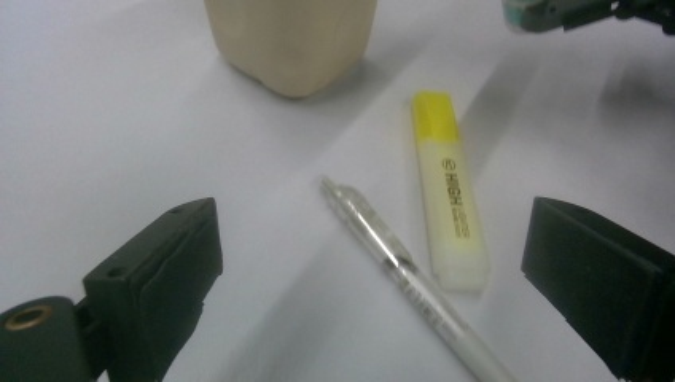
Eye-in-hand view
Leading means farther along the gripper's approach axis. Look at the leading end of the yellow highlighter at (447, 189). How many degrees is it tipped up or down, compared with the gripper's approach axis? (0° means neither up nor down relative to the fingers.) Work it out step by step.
Ends: upper (428, 90); lower (465, 291)
Axis, lower to upper (right, down, forward): [0.02, -0.85, 0.53]
Fingers: [0.00, -0.30, 0.95]
Result: 40 degrees up
